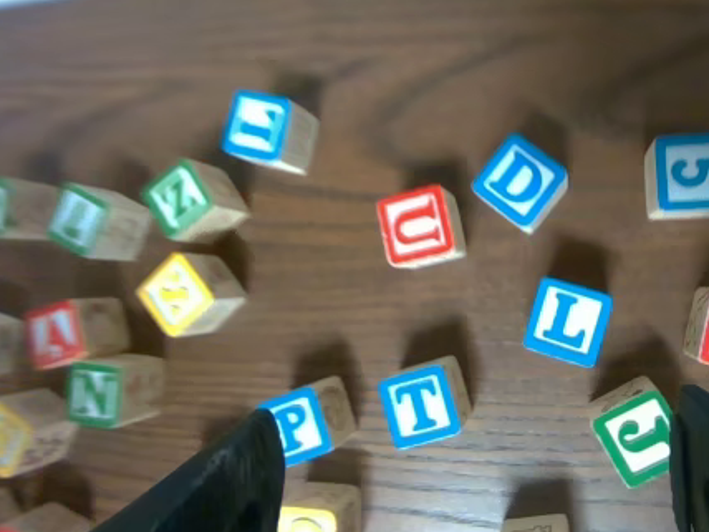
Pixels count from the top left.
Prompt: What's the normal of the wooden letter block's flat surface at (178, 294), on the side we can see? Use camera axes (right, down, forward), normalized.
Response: (-0.39, -0.02, -0.92)

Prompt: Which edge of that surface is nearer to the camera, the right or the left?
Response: right

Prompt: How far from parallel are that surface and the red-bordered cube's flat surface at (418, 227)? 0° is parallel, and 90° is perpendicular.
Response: 1°

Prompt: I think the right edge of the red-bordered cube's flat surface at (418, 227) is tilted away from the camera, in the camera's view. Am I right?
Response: no

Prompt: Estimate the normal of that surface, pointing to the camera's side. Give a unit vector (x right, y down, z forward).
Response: (-0.40, -0.03, -0.92)

